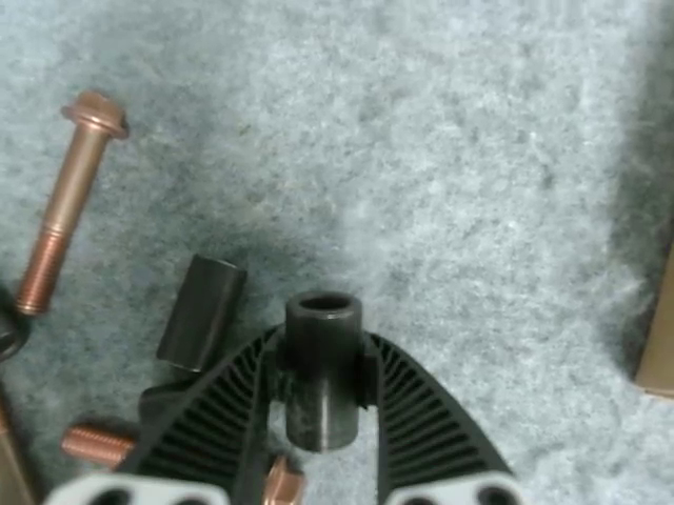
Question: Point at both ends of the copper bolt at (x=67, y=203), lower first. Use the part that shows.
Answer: (x=27, y=314) and (x=106, y=97)

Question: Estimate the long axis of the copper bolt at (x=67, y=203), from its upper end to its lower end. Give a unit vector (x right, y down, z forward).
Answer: [-0.29, 0.95, -0.10]

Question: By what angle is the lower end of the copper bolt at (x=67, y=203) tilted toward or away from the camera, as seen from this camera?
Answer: 2 degrees toward the camera

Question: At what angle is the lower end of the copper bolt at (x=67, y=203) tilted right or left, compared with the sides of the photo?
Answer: 20 degrees left

